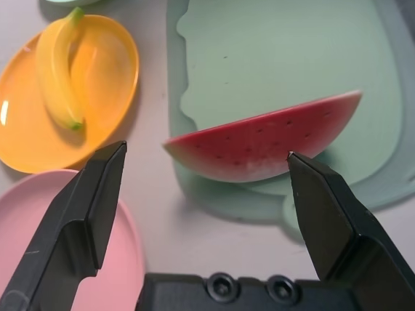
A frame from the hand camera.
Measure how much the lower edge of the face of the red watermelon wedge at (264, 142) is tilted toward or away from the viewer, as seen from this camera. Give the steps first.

Normal (right, down, forward): (0.10, 0.71, -0.69)
Result: 44 degrees away

